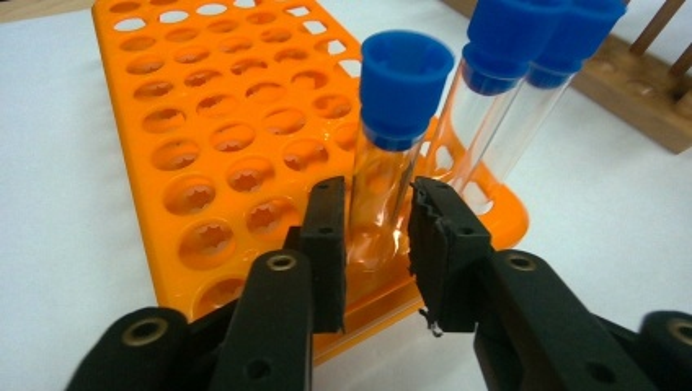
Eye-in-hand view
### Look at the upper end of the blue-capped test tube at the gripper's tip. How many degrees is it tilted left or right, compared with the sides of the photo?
12° right.

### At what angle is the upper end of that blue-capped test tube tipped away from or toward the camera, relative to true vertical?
2° toward the camera.

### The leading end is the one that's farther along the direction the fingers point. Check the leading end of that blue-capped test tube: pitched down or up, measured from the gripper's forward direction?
Down.

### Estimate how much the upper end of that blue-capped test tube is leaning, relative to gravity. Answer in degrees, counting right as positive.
1

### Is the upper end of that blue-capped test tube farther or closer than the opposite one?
Closer.

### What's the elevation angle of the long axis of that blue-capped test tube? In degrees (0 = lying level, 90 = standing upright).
87°.

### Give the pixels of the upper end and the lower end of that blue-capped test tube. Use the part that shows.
x=414, y=32 and x=362, y=269

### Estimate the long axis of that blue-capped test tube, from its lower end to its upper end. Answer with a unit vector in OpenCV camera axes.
(0.05, -0.57, -0.82)

